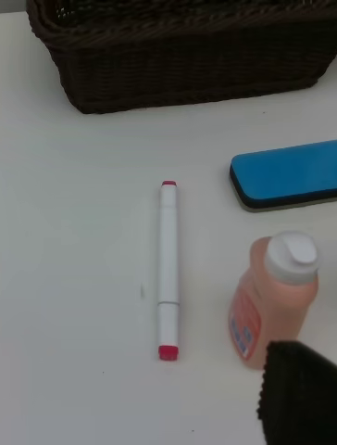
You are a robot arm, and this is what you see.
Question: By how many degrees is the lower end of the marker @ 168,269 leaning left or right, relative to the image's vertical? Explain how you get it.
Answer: Ends: lower 168,360; upper 168,181
Result: 0 deg

